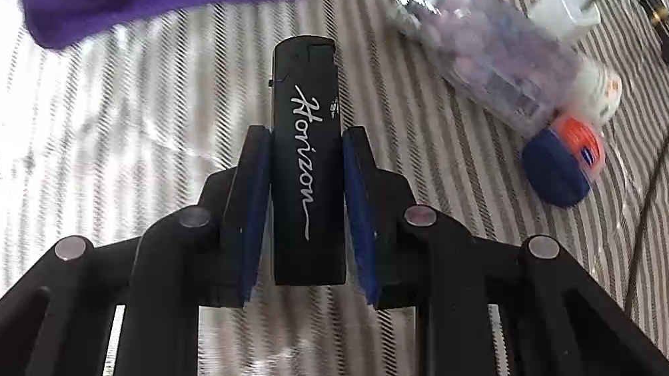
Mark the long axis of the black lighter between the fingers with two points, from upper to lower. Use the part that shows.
(x=304, y=36) and (x=309, y=285)

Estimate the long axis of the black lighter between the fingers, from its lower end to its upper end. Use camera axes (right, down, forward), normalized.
x=-0.04, y=-0.99, z=0.13

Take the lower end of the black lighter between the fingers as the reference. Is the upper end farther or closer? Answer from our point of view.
Farther

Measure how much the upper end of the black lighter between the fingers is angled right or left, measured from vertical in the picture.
1 deg left

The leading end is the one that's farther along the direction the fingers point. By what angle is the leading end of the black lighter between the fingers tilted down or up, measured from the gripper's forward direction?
45 deg up

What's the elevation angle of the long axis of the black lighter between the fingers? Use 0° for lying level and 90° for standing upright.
1 deg

